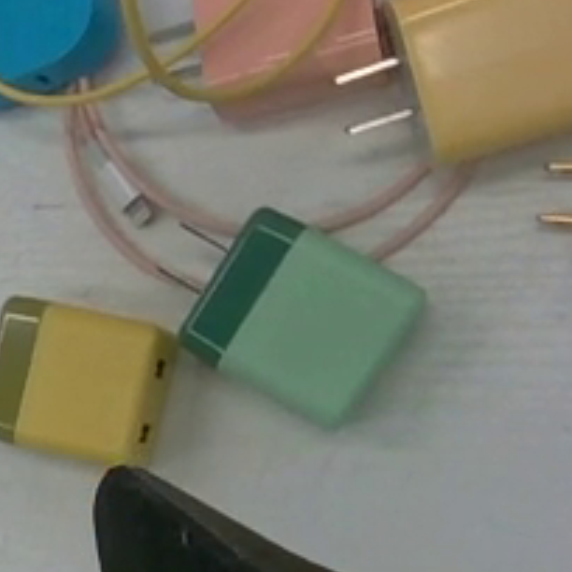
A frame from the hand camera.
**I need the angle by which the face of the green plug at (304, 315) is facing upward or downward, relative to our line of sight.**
Upward by 4 deg

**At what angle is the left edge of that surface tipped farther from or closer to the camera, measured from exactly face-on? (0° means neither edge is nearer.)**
Farther from the camera by 7 deg

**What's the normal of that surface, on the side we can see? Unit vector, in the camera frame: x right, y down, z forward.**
x=-0.14, y=-0.09, z=-0.99

